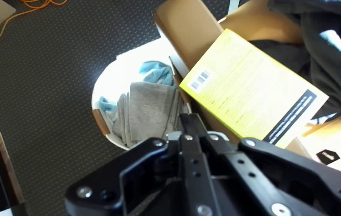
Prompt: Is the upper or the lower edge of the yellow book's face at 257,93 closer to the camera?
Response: Lower

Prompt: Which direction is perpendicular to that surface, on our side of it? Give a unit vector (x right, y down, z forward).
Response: x=-0.16, y=-0.10, z=-0.98

